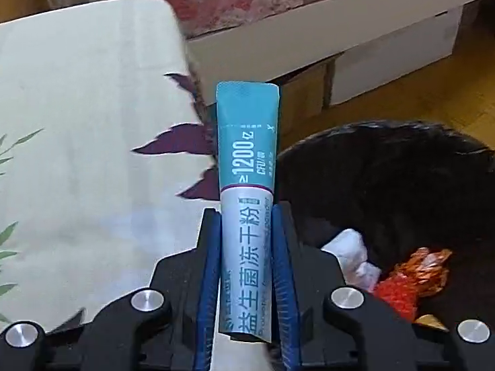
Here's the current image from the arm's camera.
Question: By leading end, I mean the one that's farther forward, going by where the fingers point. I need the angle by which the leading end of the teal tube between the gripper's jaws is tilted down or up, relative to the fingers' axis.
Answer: 37° up.

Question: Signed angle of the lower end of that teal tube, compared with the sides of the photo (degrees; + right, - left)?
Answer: -1

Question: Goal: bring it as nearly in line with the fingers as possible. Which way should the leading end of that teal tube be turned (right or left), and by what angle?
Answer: Turn it 1° left.

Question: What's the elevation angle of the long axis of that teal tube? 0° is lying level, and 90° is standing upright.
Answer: 10°.

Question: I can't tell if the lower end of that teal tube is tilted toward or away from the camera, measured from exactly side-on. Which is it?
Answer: Toward.

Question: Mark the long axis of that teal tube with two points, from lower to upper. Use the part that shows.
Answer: [245, 342] and [248, 82]

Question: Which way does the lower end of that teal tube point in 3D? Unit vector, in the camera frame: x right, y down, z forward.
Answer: x=-0.01, y=0.87, z=-0.49

